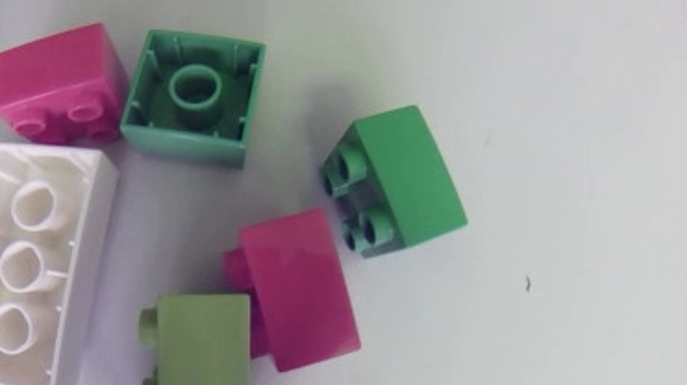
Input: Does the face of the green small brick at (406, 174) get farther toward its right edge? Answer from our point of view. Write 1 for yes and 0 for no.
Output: 1
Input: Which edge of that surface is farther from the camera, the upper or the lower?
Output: the upper edge
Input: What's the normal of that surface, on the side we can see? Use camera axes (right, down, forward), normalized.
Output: (0.25, -0.23, -0.94)
